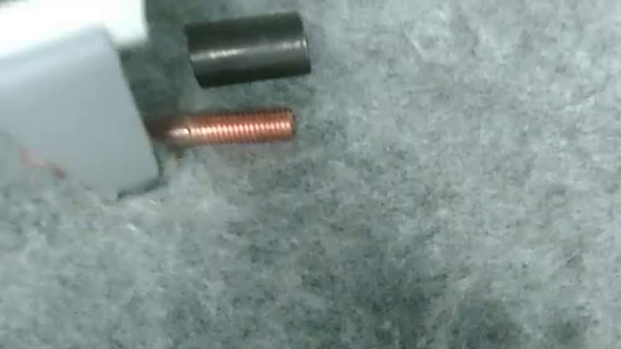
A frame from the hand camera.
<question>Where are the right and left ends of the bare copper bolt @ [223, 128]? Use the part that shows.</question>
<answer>[294, 124] and [148, 132]</answer>
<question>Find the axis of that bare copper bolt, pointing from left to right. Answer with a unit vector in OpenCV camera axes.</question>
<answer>x=1.00, y=-0.09, z=0.00</answer>
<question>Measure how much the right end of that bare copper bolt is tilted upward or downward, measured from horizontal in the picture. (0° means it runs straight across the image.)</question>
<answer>Upward by 3°</answer>
